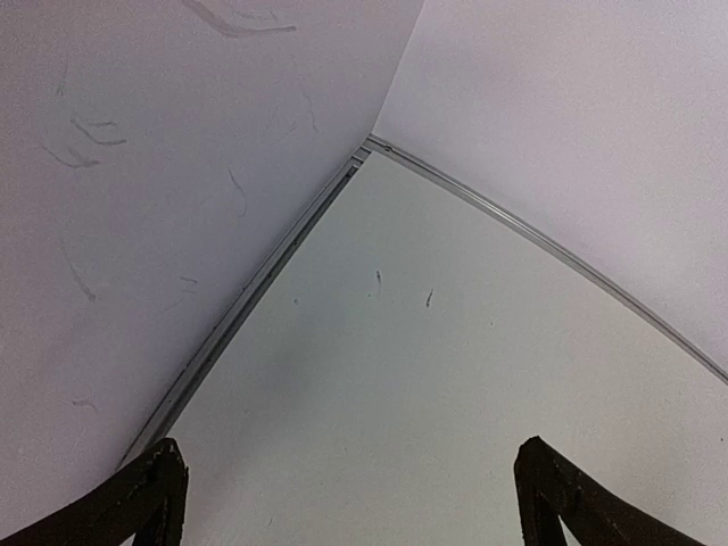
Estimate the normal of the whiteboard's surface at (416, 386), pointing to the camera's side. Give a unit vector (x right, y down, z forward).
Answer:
x=0.28, y=-0.53, z=-0.80
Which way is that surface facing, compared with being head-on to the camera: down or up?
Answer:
Up.
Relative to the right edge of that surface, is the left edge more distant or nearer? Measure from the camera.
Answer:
Nearer.
